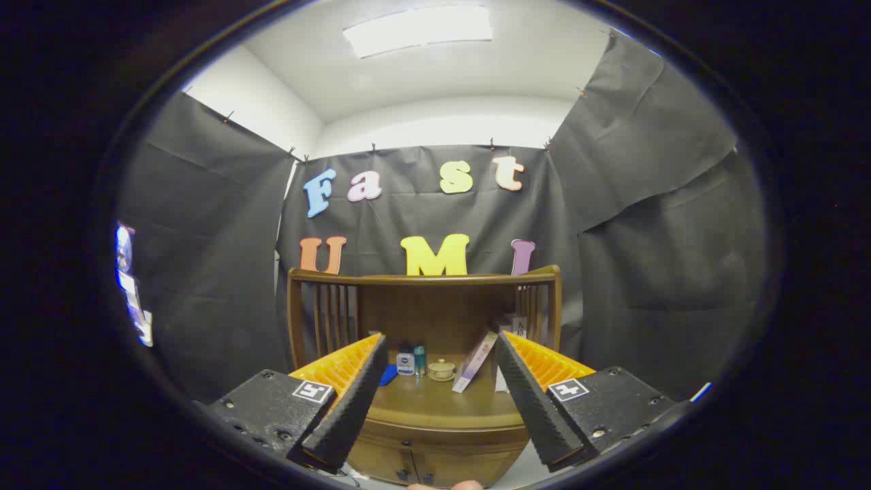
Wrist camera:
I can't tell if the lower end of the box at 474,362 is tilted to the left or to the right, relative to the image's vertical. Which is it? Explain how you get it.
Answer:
Ends: lower 453,391; upper 493,331
Result: left
